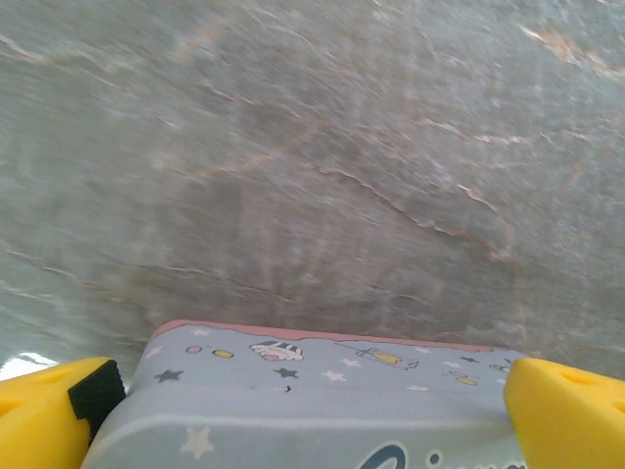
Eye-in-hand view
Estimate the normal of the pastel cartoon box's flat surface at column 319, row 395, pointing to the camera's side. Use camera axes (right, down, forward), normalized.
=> [0.16, -0.99, 0.02]
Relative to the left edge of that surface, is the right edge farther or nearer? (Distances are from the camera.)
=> farther
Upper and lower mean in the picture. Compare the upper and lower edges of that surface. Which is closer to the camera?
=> lower
